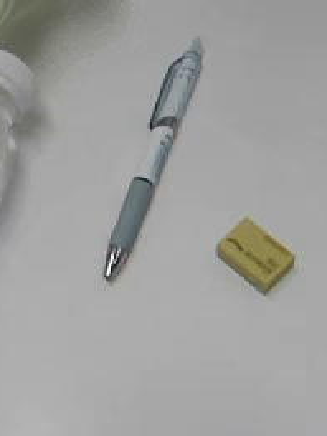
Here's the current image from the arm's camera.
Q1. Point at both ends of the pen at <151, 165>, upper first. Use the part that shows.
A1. <197, 38> and <109, 282>

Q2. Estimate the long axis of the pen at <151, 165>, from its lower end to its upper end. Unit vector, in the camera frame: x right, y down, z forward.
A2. [0.29, -0.83, 0.48]

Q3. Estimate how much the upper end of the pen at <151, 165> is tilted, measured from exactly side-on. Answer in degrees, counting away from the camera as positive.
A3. 33

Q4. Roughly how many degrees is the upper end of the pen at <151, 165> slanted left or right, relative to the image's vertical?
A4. 20° right.

